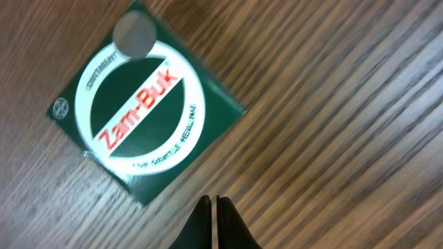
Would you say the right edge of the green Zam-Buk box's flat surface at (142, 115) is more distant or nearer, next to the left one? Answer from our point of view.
nearer
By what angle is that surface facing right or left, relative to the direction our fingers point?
5° left
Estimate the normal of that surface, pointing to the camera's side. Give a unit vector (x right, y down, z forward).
(-0.08, 0.15, -0.98)
